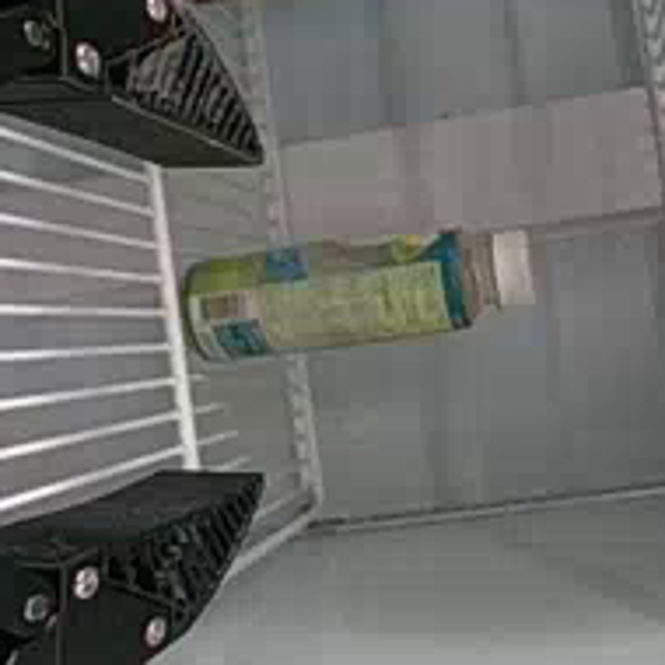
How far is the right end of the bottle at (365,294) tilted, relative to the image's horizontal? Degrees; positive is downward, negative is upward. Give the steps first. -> Ends: right (531,273); left (185,317)
Result: -7
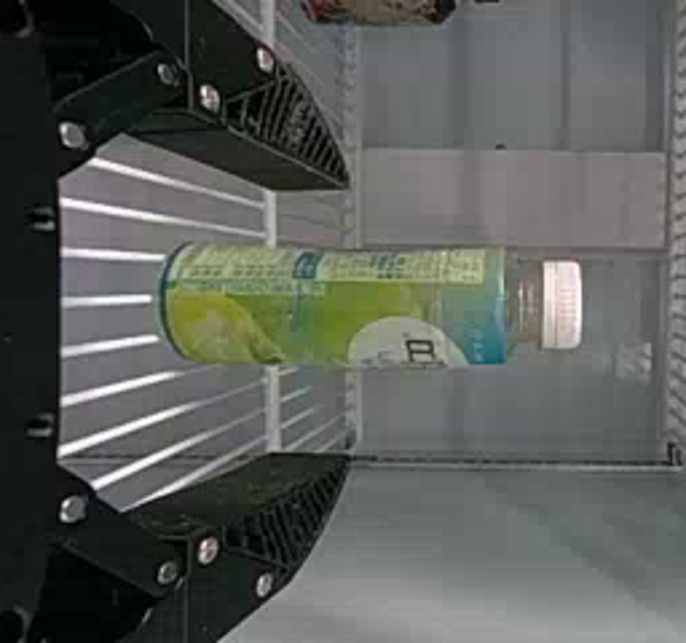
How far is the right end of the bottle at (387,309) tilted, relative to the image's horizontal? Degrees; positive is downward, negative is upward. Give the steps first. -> Ends: right (580,309); left (159,308)
Result: 0
